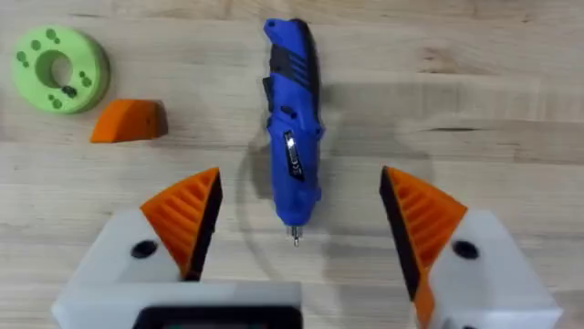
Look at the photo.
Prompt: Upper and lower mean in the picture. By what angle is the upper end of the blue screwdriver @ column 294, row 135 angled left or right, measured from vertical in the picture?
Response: 0 deg

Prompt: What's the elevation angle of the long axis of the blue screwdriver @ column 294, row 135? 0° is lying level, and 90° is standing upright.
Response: 3 deg

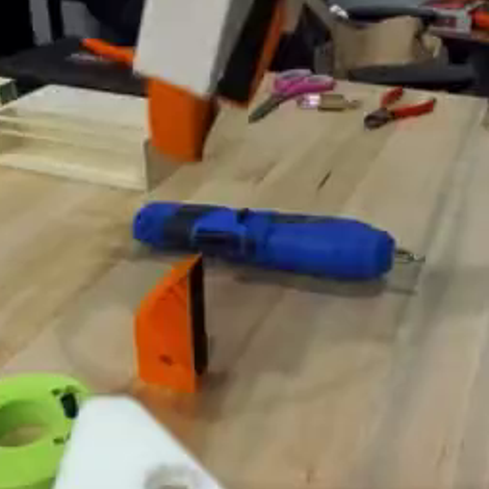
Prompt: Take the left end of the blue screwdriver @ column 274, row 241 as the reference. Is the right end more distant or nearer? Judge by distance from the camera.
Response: nearer

